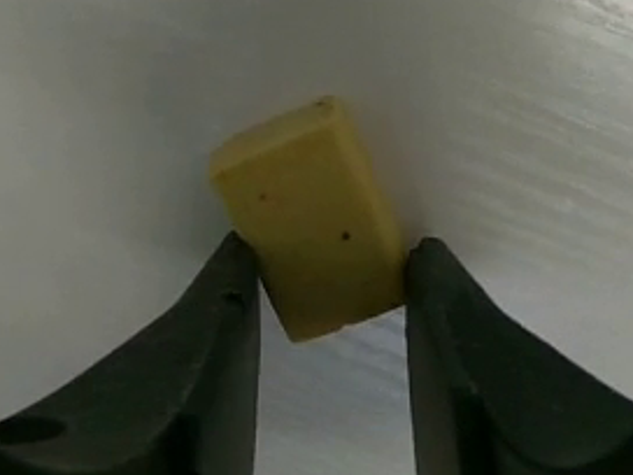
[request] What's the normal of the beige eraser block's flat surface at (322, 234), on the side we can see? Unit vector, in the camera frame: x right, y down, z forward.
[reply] x=-0.06, y=0.48, z=-0.88
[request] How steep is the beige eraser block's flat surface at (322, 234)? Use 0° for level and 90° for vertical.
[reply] 2°
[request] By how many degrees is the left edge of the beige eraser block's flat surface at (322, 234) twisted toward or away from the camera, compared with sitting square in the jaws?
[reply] Away from the camera by 2°
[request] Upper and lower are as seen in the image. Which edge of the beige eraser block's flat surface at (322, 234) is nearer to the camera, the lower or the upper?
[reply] The upper edge
